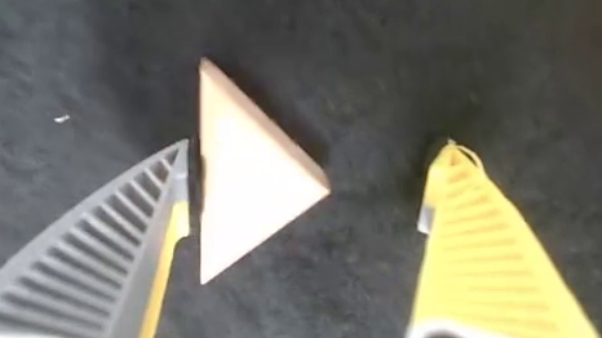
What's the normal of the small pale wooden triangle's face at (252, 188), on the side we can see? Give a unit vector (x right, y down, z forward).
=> x=-0.19, y=0.50, z=-0.85
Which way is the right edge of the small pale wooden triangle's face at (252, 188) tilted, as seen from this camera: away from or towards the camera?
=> Towards
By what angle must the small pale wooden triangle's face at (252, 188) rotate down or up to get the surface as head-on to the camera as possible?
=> Turn it 33° up
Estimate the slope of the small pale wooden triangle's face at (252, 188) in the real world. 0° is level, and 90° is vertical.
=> 16°
